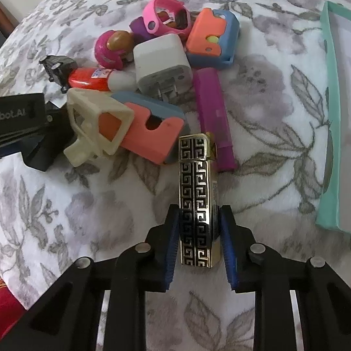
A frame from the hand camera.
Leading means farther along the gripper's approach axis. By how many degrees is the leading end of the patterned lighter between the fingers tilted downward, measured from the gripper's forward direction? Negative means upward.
-66
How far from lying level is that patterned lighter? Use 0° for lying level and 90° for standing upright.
6°
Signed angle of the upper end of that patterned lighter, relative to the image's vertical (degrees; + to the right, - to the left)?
-2
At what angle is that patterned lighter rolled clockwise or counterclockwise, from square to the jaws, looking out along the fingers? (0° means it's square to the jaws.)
counterclockwise by 2°
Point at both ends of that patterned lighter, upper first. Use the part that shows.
(x=196, y=133) and (x=200, y=268)
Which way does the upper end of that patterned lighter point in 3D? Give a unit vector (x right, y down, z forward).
x=-0.02, y=-1.00, z=0.07
